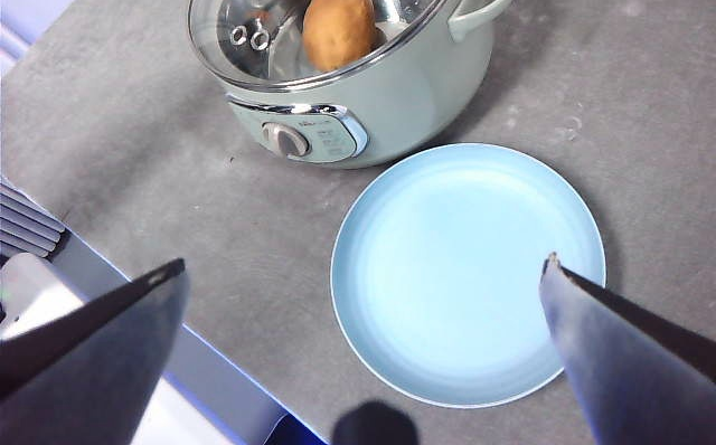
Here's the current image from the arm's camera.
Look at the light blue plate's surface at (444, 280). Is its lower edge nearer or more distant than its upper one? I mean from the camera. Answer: nearer
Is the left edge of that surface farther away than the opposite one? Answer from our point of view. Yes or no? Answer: yes
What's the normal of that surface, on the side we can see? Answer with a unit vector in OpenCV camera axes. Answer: (-0.33, -0.38, -0.87)
